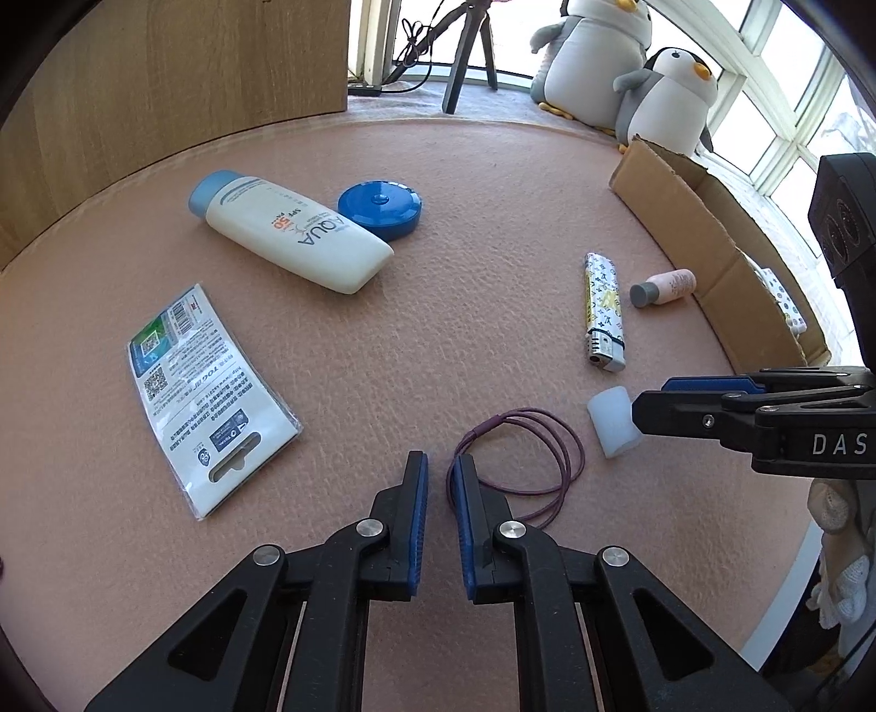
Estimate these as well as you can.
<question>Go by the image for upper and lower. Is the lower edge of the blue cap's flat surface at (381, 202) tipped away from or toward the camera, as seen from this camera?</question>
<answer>toward the camera</answer>
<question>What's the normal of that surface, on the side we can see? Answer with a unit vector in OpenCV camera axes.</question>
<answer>x=0.16, y=-0.47, z=-0.87</answer>
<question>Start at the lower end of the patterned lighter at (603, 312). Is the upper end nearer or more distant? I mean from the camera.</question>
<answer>more distant</answer>
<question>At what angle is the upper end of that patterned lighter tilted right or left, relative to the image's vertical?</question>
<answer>left by 3°</answer>
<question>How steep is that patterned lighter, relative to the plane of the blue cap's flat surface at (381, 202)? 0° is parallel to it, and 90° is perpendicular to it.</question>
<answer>0°</answer>
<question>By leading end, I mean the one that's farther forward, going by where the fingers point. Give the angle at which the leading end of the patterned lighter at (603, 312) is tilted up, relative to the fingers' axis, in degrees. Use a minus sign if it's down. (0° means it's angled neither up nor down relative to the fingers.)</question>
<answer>47</answer>
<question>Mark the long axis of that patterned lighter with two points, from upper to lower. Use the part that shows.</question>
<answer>(598, 252) and (605, 372)</answer>
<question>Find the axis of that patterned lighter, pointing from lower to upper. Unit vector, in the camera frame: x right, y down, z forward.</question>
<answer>x=0.25, y=-0.83, z=0.49</answer>
